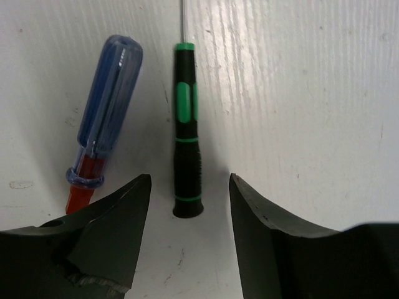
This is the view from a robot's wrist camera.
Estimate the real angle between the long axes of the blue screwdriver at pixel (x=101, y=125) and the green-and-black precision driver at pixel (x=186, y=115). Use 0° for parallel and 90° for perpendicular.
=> 22 deg.
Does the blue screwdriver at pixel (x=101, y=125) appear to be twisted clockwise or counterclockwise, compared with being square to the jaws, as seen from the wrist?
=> Clockwise.
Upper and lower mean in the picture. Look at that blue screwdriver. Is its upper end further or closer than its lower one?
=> Closer.
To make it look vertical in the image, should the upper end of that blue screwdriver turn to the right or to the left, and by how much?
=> Turn it to the left by 17 deg.
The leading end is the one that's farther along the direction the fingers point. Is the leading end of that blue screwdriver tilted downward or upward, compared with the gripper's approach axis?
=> Upward.
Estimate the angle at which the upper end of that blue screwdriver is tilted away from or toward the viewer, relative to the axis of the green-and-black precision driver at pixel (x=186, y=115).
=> Toward the viewer by 7 deg.
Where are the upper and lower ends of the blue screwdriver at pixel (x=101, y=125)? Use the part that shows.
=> (x=128, y=37) and (x=75, y=215)
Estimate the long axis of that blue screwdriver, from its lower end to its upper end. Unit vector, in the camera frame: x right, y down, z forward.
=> [0.38, -0.90, -0.24]
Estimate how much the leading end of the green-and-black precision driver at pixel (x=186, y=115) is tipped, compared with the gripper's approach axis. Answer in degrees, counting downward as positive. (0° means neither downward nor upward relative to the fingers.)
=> -55
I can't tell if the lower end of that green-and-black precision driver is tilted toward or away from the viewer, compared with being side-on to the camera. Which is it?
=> Away from the viewer.
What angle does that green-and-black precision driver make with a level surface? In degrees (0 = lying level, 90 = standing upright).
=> 4 deg.
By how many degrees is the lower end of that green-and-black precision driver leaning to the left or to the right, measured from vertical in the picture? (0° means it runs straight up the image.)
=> To the right by 1 deg.
